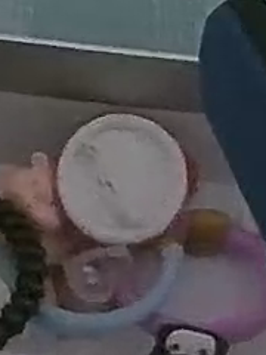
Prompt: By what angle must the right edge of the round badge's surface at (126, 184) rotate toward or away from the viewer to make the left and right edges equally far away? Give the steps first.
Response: Normal (right, down, forward): x=0.29, y=-0.19, z=-0.94
Result: turn it toward the viewer by 17 degrees

